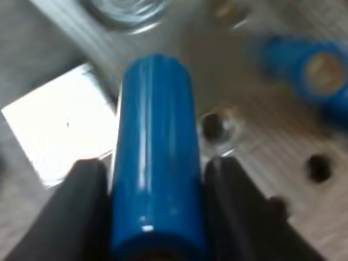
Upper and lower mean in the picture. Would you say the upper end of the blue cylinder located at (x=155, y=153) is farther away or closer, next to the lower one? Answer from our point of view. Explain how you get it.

Ends: upper (x=154, y=55); lower (x=156, y=260)
Axis, lower to upper (right, down, forward): x=-0.03, y=-0.52, z=0.85
Result: Farther away

